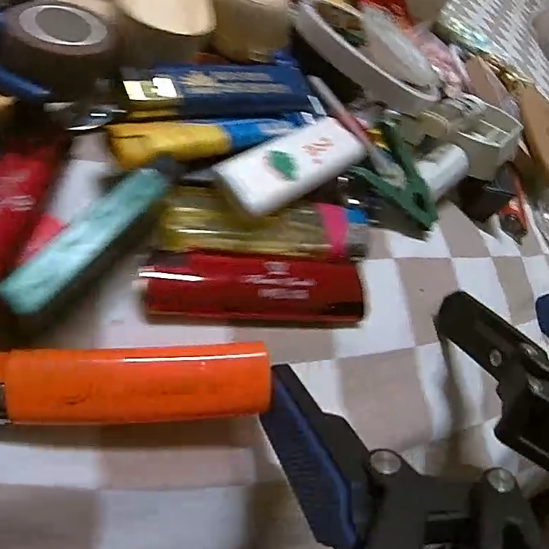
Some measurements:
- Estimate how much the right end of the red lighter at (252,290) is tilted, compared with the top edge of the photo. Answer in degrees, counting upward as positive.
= -6
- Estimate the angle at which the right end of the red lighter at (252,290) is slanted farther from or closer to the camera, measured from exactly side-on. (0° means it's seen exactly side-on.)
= Farther by 24 deg.
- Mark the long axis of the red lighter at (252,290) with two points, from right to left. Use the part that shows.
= (365,300) and (138,278)
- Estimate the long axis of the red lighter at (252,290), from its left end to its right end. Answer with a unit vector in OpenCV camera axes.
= [0.90, 0.10, 0.42]
